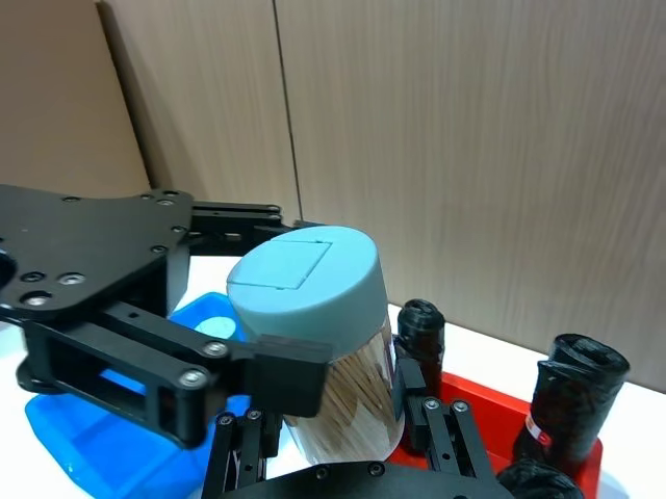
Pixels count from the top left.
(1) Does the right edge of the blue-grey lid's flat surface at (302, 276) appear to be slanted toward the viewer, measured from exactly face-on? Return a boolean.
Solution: True
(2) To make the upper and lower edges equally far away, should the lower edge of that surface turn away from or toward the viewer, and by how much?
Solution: Turn it 58° away from the viewer.
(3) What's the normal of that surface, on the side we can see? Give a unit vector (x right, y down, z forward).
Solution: x=-0.19, y=-0.86, z=-0.48
